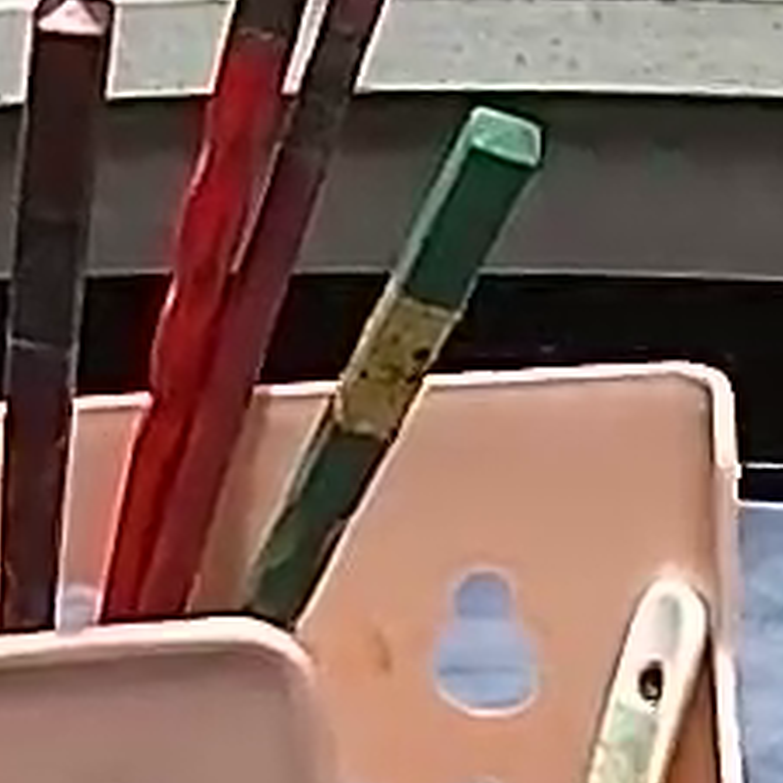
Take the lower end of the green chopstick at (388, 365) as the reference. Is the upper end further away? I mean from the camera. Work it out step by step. Ends: upper (517, 114); lower (264, 619)
Axis, lower to upper (right, down, forward): x=0.35, y=-0.71, z=-0.61
Result: No
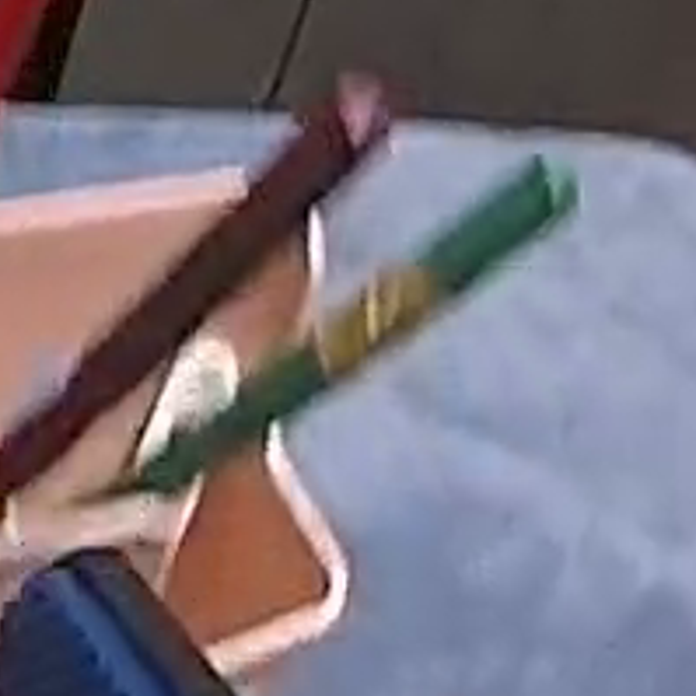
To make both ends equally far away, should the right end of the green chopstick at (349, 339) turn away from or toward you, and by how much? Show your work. Ends: right (566, 174); left (125, 496)
Axis, left to right (right, down, forward): x=0.75, y=-0.51, z=-0.42
Result: Turn it 25° away from me
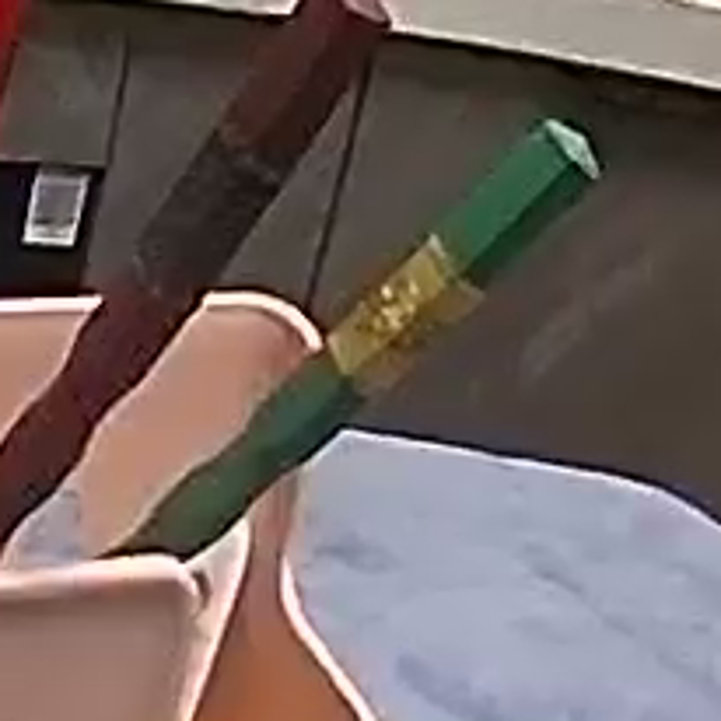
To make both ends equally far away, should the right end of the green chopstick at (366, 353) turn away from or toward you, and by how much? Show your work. Ends: right (582, 134); left (139, 566)
Axis, left to right (right, down, forward): x=0.72, y=-0.63, z=-0.30
Result: Turn it 18° away from me
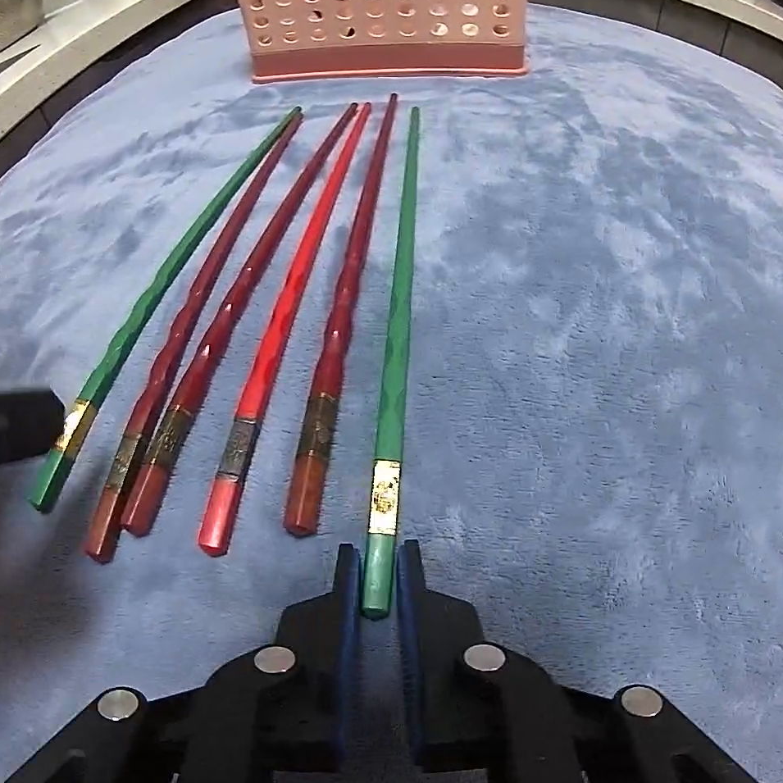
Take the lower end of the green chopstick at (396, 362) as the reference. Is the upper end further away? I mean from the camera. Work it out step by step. Ends: upper (415, 107); lower (374, 619)
Axis, lower to upper (right, down, forward): x=0.07, y=-0.84, z=0.54
Result: Yes
